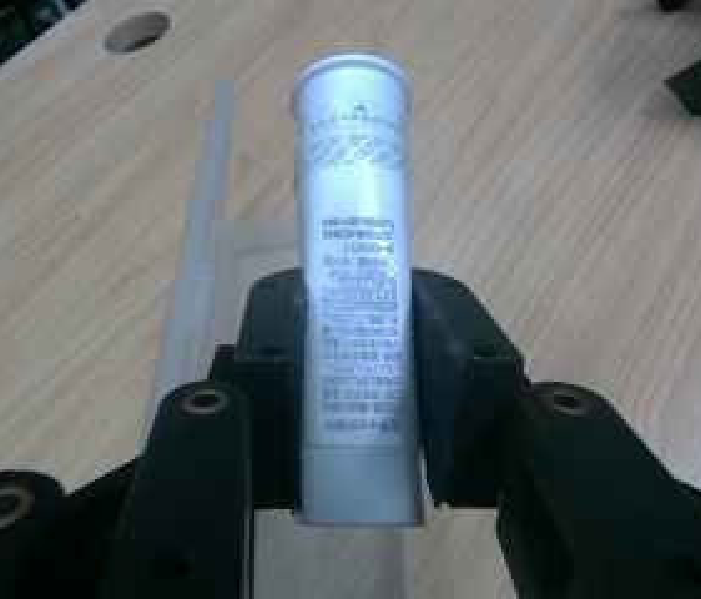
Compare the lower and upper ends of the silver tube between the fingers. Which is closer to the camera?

lower

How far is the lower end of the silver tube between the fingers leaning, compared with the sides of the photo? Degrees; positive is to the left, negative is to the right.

-1

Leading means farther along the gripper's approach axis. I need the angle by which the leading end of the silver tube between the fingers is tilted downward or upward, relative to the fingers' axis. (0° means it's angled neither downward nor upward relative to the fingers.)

up by 55 deg

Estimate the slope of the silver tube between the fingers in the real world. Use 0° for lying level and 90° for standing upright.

17 deg

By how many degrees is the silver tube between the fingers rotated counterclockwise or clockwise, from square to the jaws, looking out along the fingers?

0 deg

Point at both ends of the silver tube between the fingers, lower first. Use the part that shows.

<362, 526> and <353, 55>

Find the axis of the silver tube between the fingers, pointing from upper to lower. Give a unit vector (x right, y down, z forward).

[0.01, 0.96, -0.28]

